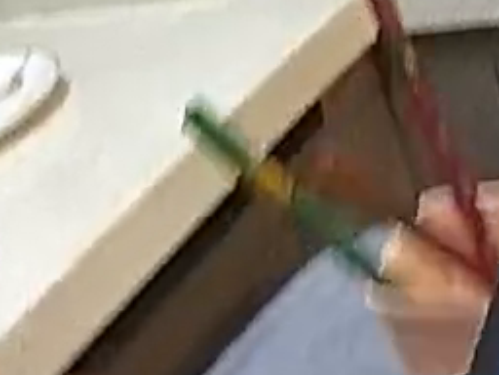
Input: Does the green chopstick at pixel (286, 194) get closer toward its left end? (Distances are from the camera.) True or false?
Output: true
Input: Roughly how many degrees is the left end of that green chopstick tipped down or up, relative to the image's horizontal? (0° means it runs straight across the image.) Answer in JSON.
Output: {"direction": "up", "degrees": 39}
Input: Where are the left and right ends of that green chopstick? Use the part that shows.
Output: (185, 109) and (390, 277)
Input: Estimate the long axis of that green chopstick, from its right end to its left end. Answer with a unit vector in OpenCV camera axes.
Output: [-0.74, -0.59, -0.34]
